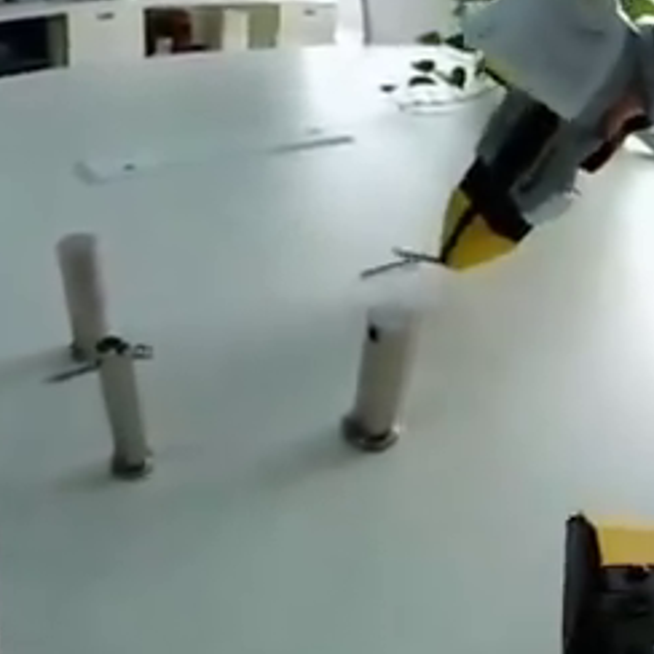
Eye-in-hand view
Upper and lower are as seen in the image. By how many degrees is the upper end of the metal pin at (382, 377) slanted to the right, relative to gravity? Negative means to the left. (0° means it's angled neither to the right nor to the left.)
-1

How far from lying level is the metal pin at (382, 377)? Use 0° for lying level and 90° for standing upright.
89 degrees

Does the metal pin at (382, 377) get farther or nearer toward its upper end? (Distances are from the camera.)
nearer

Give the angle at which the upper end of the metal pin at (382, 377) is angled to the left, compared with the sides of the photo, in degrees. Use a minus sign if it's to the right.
-11

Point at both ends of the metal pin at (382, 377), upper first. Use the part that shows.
(395, 302) and (367, 450)

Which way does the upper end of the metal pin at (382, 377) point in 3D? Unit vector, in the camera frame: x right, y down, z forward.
(0.08, -0.81, -0.57)

